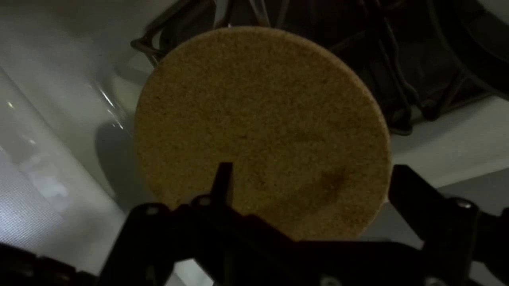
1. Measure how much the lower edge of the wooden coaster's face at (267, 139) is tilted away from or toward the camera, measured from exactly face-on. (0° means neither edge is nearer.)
away by 28 deg
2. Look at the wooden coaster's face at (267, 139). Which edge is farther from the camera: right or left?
left
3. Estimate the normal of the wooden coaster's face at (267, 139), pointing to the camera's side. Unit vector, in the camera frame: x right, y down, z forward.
(-0.28, 0.47, -0.84)
